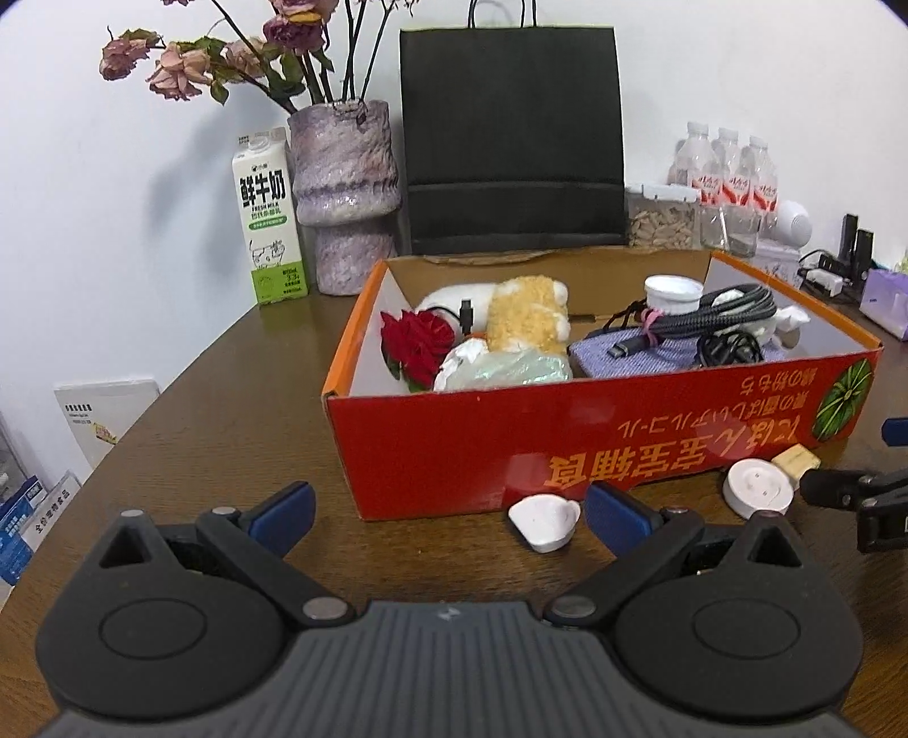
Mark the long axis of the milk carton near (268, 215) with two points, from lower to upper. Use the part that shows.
(284, 300) and (256, 131)
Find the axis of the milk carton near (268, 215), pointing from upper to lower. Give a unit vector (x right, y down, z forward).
[0.09, 0.89, 0.45]
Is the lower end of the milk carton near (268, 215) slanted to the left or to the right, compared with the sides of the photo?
Right.
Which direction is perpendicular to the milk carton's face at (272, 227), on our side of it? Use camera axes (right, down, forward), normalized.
[0.23, 0.42, -0.88]
